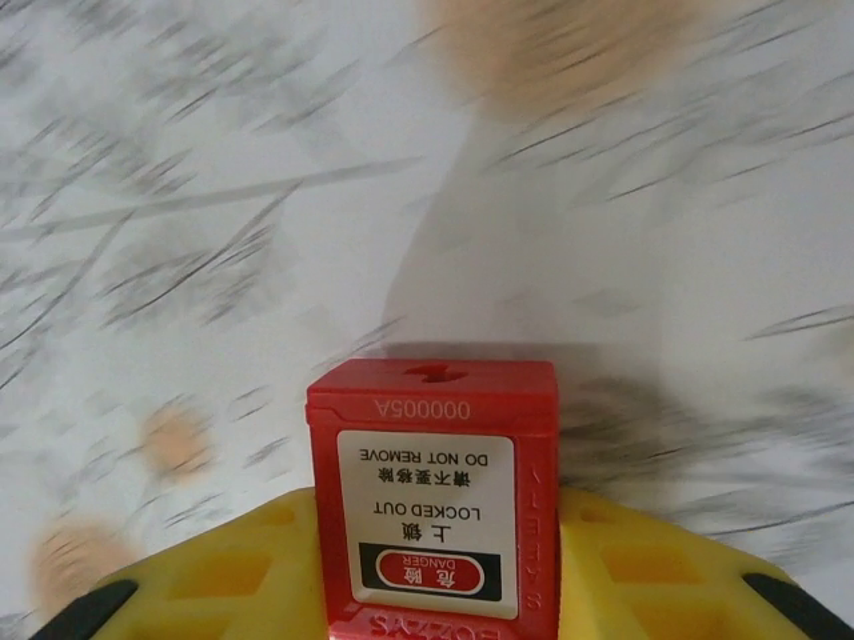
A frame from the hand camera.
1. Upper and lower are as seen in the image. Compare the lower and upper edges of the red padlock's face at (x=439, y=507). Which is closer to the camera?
Upper
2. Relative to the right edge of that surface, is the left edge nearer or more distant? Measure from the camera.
More distant
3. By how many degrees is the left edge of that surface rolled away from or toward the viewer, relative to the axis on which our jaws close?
14° away
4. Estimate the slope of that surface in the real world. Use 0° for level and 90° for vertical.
1°
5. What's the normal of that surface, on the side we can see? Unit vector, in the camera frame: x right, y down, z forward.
[-0.25, 0.17, -0.95]
